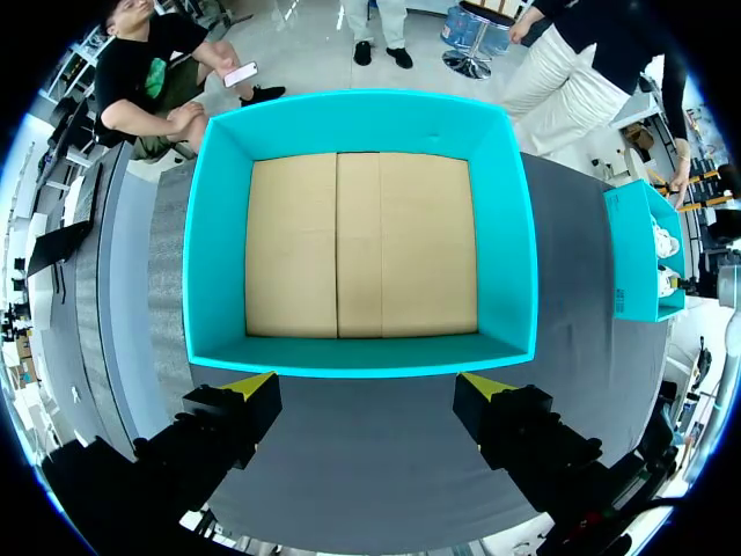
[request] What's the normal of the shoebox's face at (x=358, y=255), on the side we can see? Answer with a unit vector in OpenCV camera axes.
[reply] (0.02, -0.03, -1.00)
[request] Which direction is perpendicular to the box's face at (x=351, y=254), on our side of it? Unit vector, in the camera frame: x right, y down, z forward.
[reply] (0.02, -0.03, -1.00)
